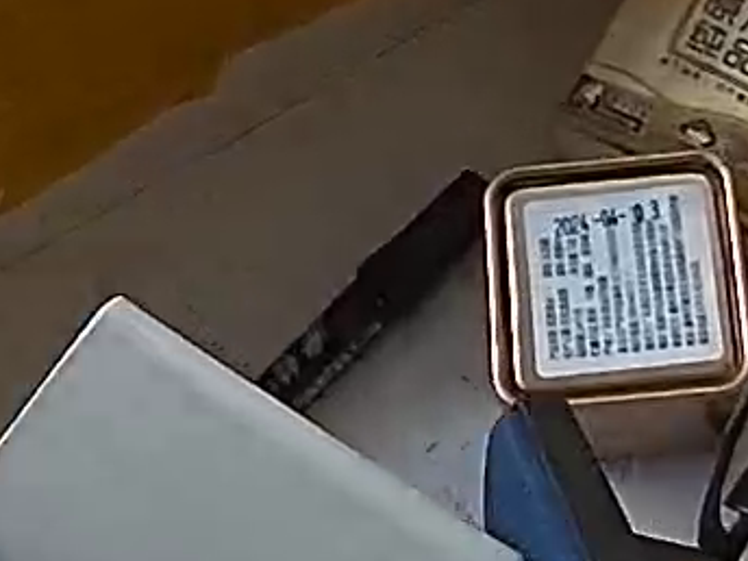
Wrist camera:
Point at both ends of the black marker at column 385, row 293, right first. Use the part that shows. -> column 493, row 184 and column 275, row 400
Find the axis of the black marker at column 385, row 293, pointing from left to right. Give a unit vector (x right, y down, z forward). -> [0.70, -0.69, 0.15]
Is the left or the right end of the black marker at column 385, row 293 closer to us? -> the left end
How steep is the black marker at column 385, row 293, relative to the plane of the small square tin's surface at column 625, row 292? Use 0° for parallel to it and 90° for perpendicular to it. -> 1°
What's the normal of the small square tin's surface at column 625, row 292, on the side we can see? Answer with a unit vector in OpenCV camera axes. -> [-0.14, -0.32, -0.94]
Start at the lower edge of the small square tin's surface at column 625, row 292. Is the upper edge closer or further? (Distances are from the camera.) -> further
